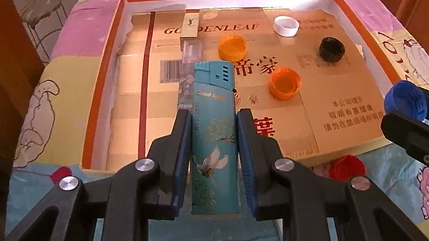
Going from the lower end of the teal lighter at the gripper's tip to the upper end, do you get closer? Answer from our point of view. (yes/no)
No.
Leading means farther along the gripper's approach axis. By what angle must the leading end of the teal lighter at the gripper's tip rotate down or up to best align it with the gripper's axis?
Turn it 41 deg down.
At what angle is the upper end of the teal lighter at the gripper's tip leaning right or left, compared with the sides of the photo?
1 deg left.
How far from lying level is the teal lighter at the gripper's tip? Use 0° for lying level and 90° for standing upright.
13 deg.
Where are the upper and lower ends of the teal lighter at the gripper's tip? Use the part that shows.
[212, 61] and [216, 215]
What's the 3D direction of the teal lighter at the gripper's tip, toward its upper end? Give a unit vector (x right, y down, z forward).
[-0.02, -0.95, 0.31]
